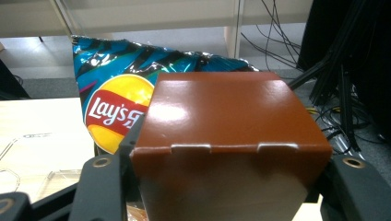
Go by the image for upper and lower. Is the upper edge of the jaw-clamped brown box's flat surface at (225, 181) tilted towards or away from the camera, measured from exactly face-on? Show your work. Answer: Normal (right, down, forward): [0.03, 0.53, -0.85]
Result: towards
